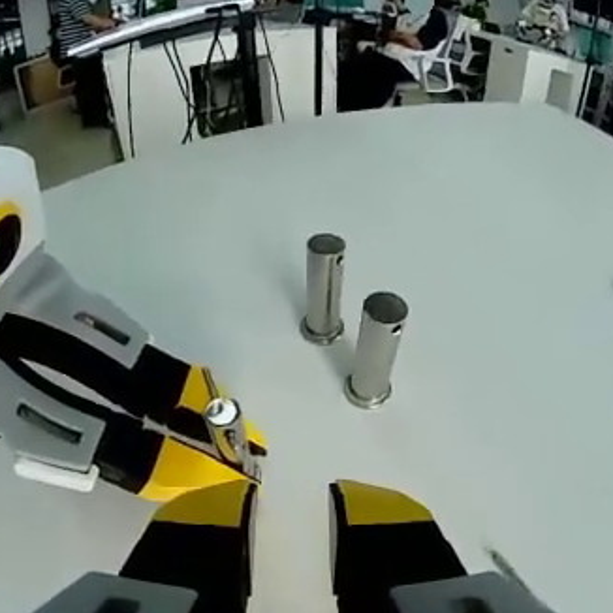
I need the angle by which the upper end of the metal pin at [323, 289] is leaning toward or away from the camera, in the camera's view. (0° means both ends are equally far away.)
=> 43° toward
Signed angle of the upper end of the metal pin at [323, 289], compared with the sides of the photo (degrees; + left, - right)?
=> -1
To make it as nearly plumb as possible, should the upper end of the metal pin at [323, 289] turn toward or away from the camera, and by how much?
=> Turn it 1° toward the camera
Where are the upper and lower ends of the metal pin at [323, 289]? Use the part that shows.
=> [324, 233] and [322, 345]
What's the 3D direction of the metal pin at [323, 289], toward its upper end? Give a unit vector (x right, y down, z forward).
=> [-0.01, -0.72, -0.69]
